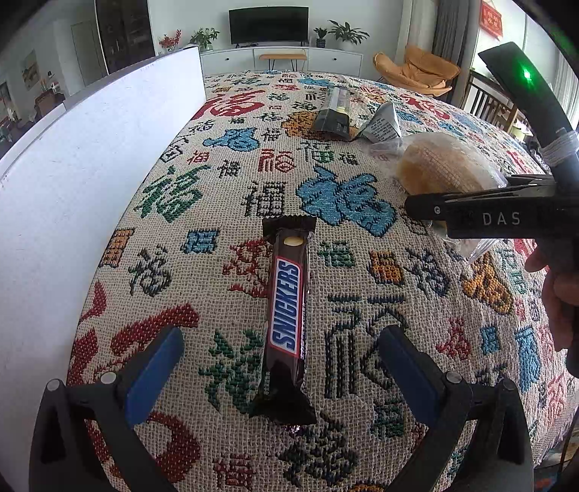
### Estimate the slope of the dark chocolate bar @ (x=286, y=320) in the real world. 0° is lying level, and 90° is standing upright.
1 deg

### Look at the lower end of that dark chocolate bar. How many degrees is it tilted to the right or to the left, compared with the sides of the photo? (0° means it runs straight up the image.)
left by 4 deg

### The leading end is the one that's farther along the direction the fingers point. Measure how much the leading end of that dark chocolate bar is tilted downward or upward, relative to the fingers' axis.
up by 43 deg

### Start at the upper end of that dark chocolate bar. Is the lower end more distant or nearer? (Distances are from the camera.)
nearer

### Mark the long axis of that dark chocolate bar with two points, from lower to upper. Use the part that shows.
(x=278, y=424) and (x=292, y=215)

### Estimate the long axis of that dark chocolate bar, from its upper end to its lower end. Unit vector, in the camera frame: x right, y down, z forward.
[-0.05, 0.81, -0.58]

